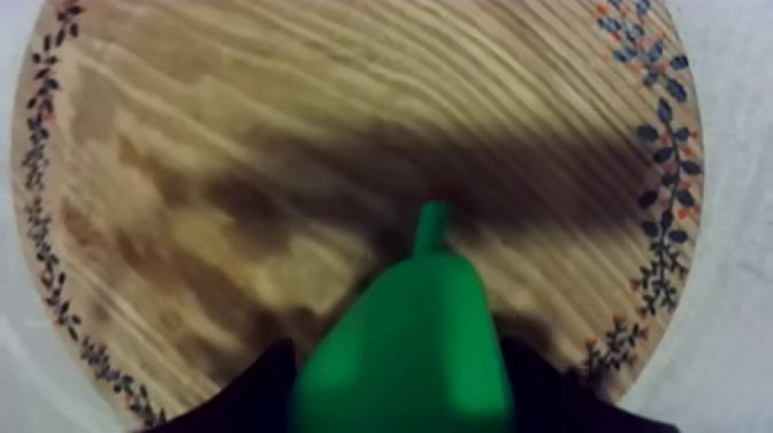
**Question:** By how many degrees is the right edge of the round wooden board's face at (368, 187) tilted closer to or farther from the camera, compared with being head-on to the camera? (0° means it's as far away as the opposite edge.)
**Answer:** closer by 12°

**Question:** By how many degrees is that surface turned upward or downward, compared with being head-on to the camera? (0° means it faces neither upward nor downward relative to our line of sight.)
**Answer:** down by 9°

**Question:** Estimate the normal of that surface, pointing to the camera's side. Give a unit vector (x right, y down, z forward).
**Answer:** (-0.17, 0.22, -0.96)

